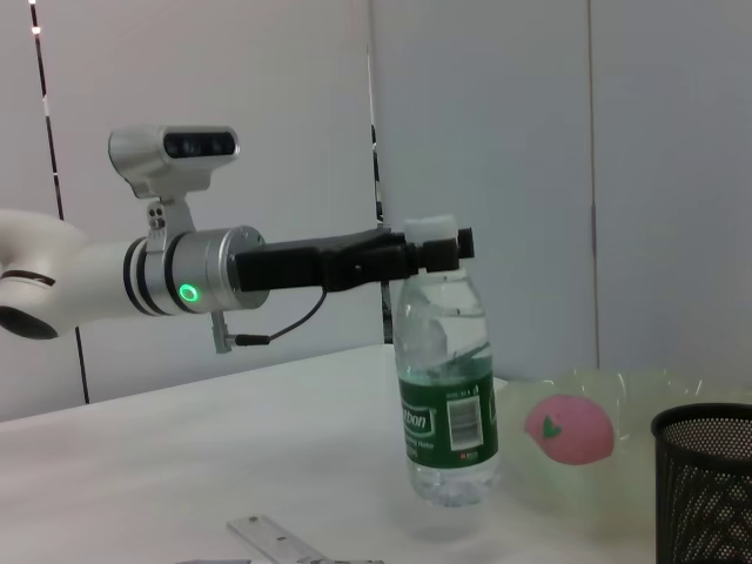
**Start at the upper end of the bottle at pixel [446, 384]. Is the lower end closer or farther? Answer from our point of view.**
Farther

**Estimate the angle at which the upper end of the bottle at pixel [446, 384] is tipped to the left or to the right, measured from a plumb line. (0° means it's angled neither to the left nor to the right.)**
3 degrees left

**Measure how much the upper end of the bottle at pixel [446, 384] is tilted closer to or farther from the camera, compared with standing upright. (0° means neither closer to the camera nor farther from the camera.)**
4 degrees farther

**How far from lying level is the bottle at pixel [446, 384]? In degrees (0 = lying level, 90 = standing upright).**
85 degrees

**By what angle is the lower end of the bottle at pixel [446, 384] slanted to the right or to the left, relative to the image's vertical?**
6 degrees right

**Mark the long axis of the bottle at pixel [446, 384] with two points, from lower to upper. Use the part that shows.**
[458, 506] and [435, 269]

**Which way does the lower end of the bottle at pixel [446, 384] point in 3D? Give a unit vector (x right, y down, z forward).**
x=0.10, y=0.99, z=0.07

